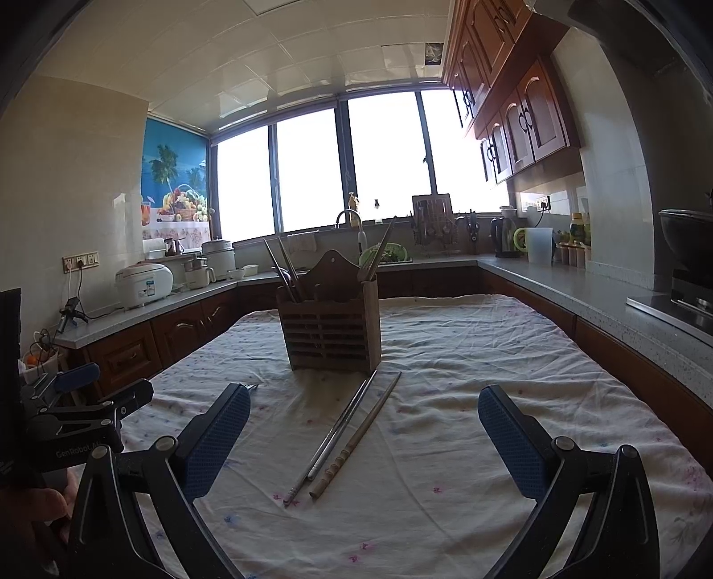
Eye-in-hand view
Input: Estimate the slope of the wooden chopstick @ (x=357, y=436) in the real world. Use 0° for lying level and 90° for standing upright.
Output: 1°
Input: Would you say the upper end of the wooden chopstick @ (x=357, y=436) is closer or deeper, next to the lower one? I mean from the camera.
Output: deeper
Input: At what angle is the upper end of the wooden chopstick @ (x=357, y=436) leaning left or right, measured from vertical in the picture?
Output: 35° right
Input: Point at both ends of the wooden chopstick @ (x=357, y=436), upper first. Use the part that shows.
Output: (x=400, y=372) and (x=311, y=497)
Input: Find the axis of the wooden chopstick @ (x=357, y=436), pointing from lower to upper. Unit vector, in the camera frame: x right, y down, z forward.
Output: [0.42, -0.18, 0.89]
